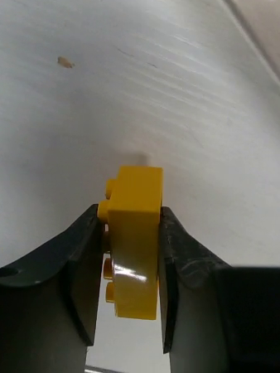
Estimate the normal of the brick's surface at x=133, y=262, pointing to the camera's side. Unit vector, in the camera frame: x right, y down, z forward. x=-0.03, y=0.52, z=-0.86
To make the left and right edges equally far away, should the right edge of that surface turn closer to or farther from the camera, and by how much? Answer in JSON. {"turn": "farther", "degrees": 4}
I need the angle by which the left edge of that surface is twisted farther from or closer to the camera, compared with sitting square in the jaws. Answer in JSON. {"direction": "farther", "degrees": 1}
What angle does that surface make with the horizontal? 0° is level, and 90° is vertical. 4 degrees.
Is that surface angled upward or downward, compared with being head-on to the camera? Down.
